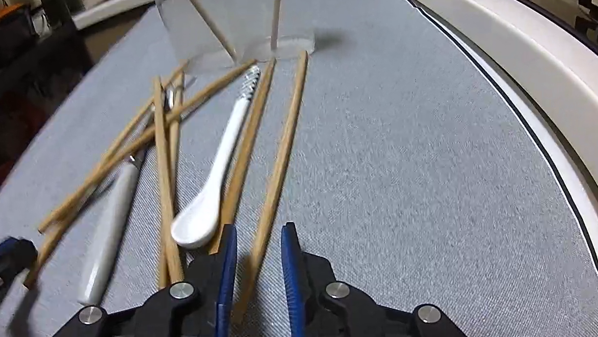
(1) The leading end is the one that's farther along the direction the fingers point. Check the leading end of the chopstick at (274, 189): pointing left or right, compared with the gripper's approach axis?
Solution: right
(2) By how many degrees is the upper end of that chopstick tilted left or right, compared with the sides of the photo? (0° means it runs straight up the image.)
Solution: 14 degrees right
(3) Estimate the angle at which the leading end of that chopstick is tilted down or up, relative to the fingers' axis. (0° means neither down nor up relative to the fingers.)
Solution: 32 degrees up
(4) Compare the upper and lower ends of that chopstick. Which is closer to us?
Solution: lower
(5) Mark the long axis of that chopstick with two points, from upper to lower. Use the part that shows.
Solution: (307, 52) and (238, 324)
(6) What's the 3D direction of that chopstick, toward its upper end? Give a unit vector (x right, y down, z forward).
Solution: [0.14, -0.72, 0.68]
